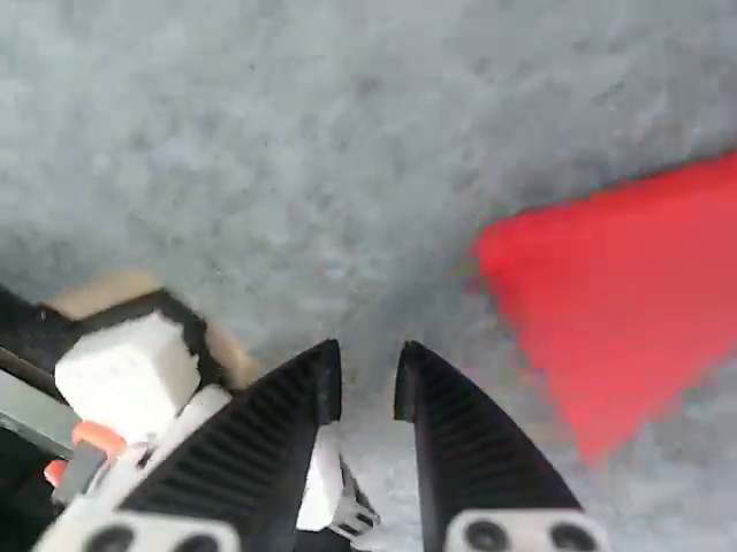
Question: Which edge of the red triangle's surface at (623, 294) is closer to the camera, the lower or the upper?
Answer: the upper edge

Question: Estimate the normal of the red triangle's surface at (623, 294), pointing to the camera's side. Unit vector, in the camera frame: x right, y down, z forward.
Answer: (-0.33, 0.64, -0.70)

